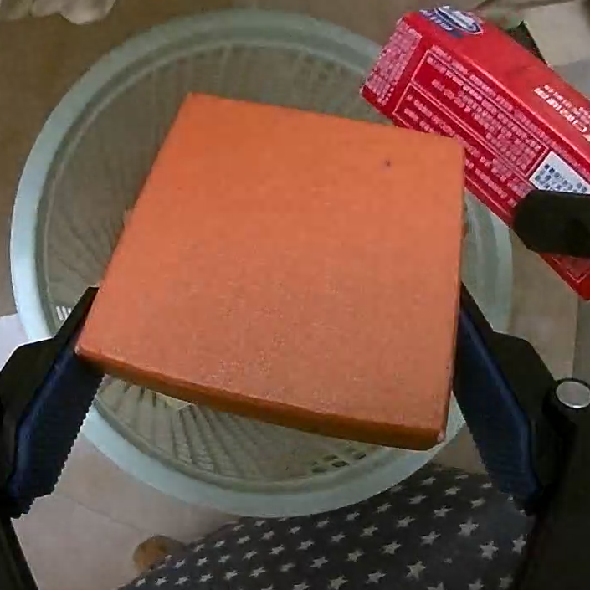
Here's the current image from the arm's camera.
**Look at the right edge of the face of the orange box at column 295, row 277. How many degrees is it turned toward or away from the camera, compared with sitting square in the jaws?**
Toward the camera by 2 degrees.

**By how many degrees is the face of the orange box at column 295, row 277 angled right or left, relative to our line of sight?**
Right by 1 degree.

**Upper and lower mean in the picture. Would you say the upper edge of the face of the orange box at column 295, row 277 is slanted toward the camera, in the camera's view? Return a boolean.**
False

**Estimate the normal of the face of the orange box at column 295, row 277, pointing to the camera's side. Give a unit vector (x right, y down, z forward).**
[0.01, -0.40, -0.92]

